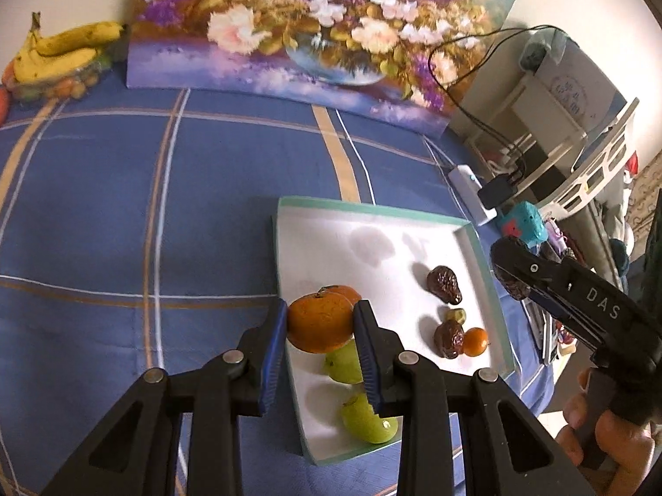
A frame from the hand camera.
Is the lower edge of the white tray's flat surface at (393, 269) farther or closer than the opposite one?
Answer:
Closer.
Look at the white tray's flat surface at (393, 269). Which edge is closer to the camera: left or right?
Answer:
The left edge.
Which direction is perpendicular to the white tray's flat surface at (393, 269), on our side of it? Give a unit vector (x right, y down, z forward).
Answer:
x=0.42, y=-0.43, z=-0.80
